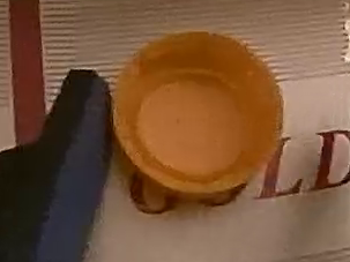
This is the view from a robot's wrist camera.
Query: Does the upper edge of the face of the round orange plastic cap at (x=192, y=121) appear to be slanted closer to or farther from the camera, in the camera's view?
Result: Farther.
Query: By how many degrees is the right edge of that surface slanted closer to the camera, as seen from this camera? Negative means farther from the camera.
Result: -3
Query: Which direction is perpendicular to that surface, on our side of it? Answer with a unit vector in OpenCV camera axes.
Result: (0.03, -0.17, -0.98)
